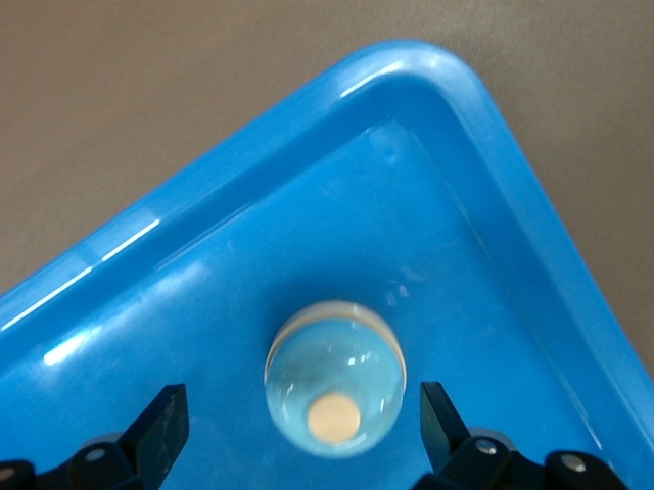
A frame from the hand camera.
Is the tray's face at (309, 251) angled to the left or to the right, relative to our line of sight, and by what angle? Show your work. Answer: Normal (right, down, forward): x=-0.04, y=0.15, z=-0.99
Result: To the left by 5 degrees.
